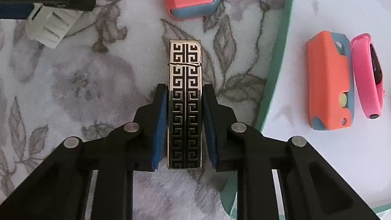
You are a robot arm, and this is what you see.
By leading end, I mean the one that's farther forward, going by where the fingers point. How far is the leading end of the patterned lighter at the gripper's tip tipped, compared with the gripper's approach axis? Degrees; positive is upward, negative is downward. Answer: 55
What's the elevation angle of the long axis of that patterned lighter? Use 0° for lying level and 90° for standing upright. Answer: 0°
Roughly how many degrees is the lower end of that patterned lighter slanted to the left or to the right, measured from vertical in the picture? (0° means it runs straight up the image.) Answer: 2° left
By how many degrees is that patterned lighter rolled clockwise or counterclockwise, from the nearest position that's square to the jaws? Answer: 2° CW
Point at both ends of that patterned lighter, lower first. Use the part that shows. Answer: (183, 168) and (186, 40)
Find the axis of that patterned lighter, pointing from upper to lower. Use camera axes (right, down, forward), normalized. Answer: [-0.02, 1.00, 0.01]
